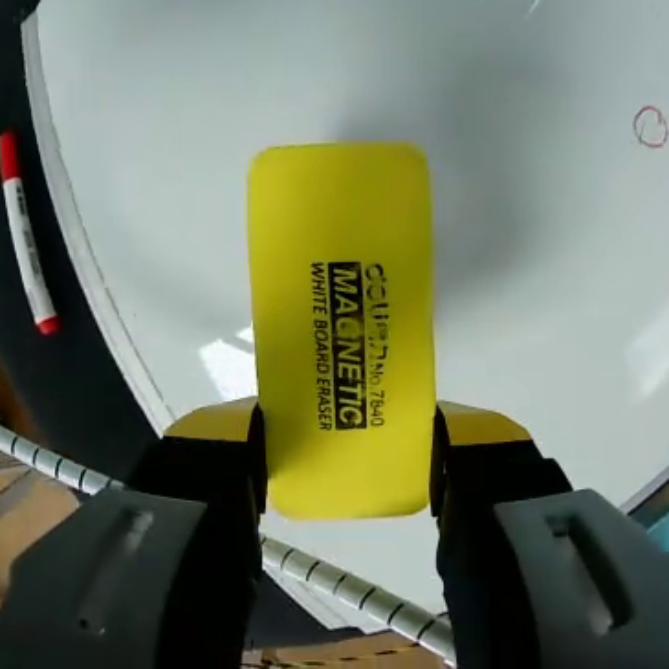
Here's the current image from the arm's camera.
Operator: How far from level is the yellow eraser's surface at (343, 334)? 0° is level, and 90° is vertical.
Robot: 5 deg
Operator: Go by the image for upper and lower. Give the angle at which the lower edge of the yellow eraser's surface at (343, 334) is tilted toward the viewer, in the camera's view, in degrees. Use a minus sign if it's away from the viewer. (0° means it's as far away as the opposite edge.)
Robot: -10
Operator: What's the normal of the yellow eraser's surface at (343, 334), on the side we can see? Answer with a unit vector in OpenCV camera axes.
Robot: [-0.01, 0.17, -0.98]
